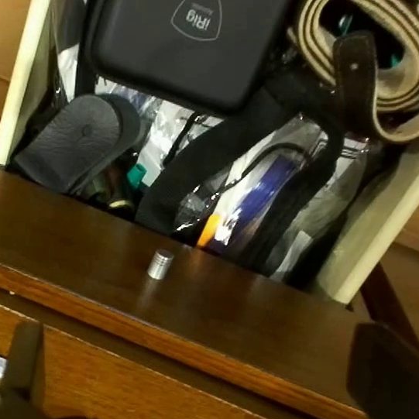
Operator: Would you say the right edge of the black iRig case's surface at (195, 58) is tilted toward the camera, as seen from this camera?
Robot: no
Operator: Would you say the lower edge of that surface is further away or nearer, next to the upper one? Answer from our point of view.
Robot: further away
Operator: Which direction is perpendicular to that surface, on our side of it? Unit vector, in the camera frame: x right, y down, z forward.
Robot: x=0.20, y=0.40, z=-0.90
